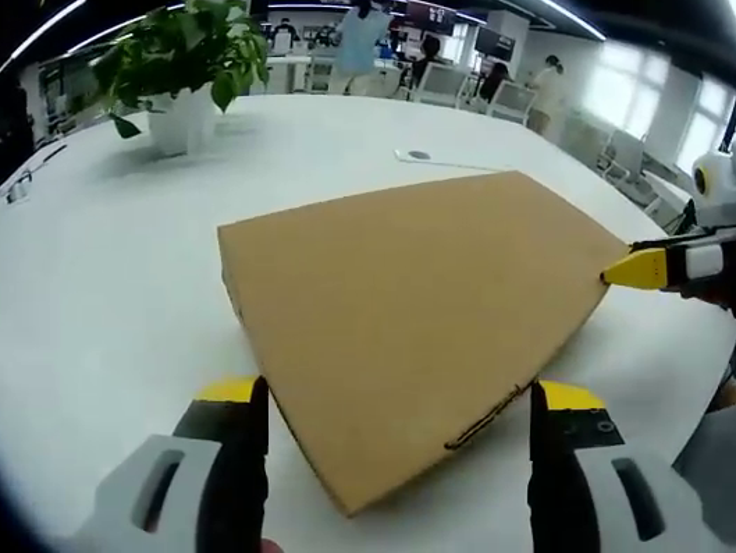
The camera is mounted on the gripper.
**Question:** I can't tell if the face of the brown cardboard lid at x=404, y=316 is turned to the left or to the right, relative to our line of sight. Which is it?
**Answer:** to the right

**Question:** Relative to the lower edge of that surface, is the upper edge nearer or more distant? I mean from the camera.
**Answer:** more distant

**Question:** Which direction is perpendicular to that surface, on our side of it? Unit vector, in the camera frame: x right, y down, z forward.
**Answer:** (0.09, -0.69, -0.72)

